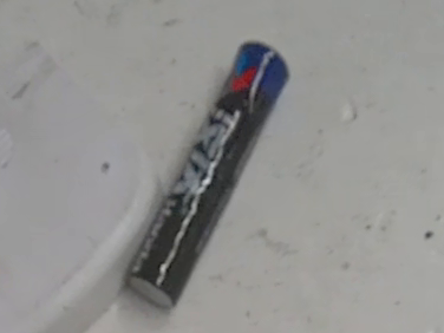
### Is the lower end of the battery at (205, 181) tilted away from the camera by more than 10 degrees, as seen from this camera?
nope

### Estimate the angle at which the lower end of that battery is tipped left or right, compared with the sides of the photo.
26 degrees left

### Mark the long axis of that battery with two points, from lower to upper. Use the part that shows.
(147, 299) and (271, 47)

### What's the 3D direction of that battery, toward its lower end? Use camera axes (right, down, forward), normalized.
x=-0.44, y=0.81, z=-0.39

